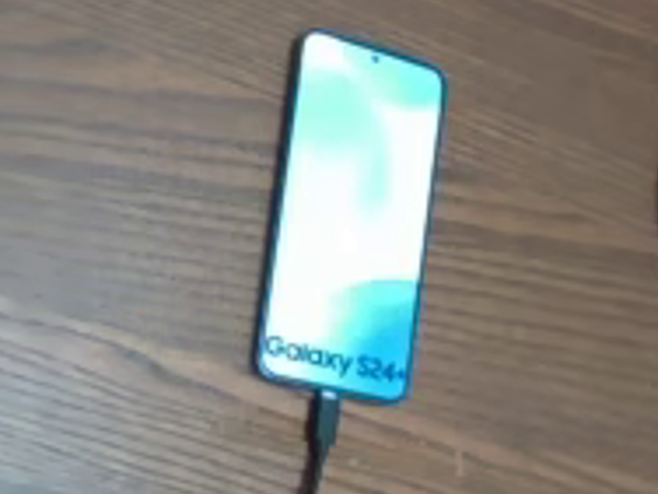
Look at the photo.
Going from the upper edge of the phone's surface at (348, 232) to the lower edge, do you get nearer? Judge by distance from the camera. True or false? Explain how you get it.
Normal (right, down, forward): x=0.49, y=-0.22, z=-0.84
Result: true
